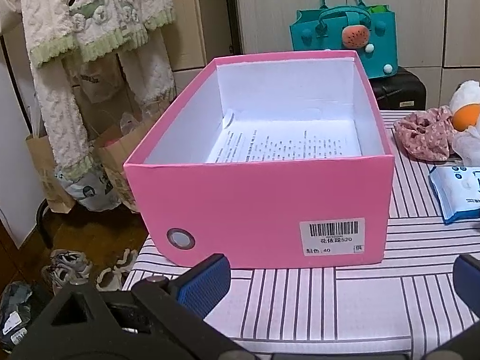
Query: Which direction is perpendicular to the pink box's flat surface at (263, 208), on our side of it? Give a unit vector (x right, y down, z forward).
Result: x=-0.19, y=0.58, z=-0.79
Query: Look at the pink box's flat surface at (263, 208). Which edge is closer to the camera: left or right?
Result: Right.
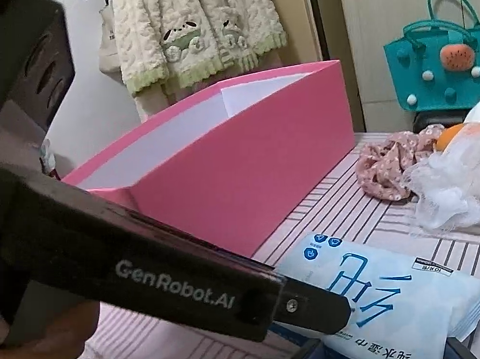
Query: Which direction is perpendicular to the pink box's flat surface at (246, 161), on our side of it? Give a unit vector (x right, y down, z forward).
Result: x=0.72, y=0.01, z=-0.70
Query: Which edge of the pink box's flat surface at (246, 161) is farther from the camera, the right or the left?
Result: Right.
